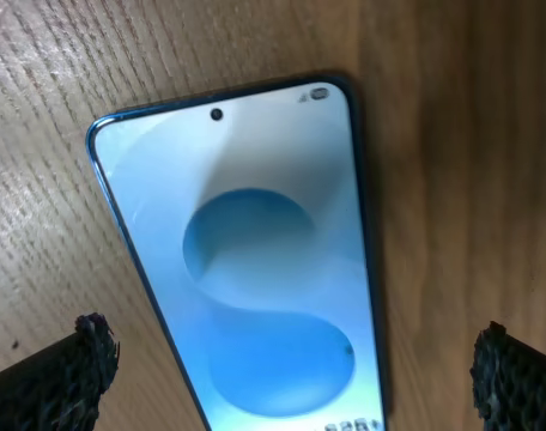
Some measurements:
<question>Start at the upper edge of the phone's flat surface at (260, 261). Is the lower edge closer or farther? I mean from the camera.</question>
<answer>farther</answer>
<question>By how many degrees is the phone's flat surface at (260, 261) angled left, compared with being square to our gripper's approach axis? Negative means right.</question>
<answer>-5</answer>
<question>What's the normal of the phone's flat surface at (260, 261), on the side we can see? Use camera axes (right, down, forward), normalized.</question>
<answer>(0.04, 0.42, -0.91)</answer>
